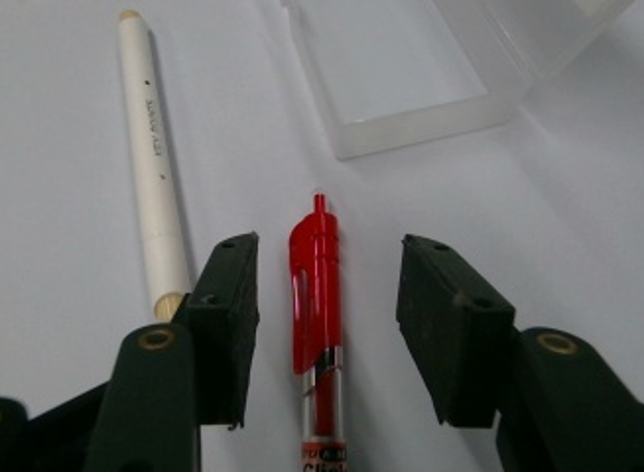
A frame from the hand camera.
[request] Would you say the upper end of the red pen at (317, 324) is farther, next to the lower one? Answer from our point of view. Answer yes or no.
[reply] Yes
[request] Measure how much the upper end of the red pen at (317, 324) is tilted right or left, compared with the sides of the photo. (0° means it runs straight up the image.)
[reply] Left by 3 degrees
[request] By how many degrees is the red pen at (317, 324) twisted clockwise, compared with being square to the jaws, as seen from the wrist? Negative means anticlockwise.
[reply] -2
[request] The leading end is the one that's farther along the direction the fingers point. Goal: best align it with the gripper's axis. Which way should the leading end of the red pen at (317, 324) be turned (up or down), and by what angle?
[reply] Turn it down by 46 degrees
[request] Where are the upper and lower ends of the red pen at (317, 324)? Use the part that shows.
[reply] (310, 194) and (325, 471)
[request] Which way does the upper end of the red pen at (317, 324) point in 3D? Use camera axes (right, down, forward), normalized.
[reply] [-0.06, -0.90, 0.43]
